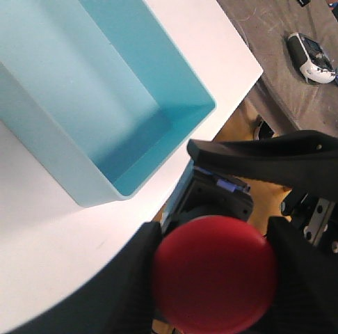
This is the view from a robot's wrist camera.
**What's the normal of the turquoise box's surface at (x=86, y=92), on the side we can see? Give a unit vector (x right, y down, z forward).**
(0.59, -0.27, -0.76)

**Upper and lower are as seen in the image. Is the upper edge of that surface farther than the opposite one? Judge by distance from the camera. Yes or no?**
Yes

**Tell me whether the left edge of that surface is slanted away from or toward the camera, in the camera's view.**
Toward the camera

